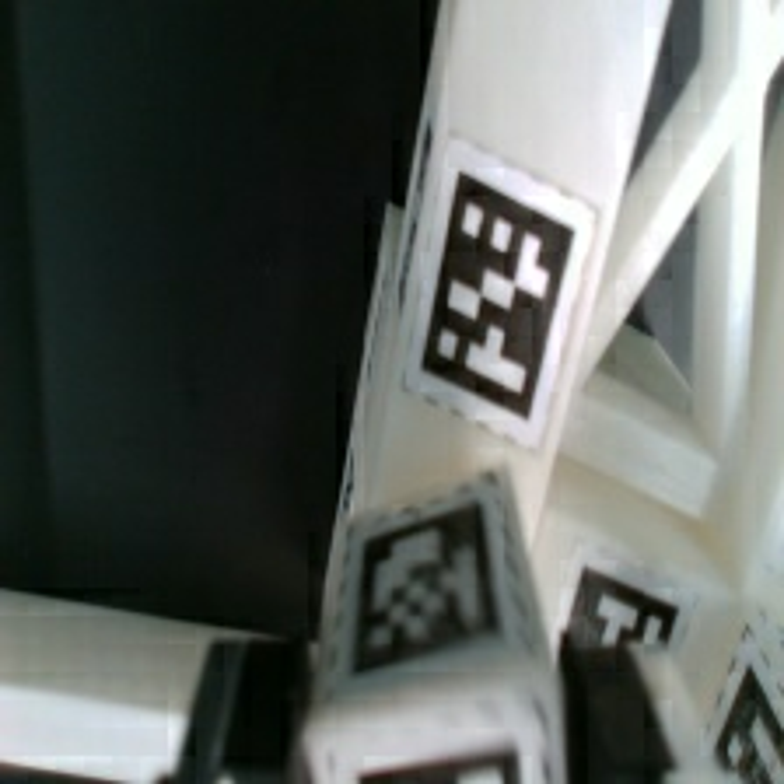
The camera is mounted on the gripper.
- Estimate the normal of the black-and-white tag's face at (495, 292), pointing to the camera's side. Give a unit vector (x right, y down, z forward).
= [-0.01, 0.39, -0.92]
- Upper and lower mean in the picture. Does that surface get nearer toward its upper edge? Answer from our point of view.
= Yes
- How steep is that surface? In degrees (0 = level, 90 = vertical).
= 2 deg
